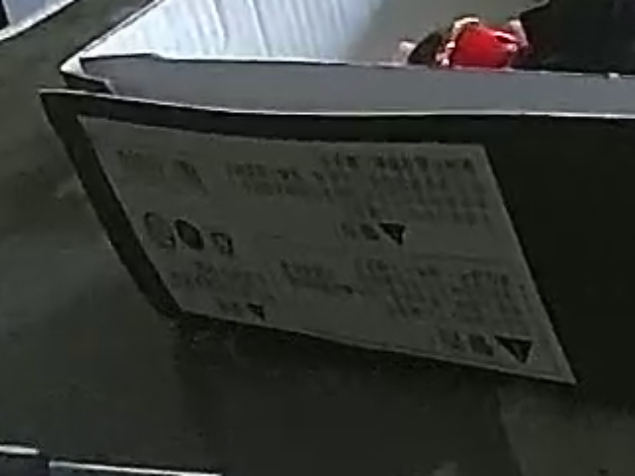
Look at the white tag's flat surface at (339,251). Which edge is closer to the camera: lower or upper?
the upper edge
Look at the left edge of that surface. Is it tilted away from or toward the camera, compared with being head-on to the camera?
away from the camera
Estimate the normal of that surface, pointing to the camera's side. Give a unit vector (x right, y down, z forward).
[-0.57, 0.64, -0.51]
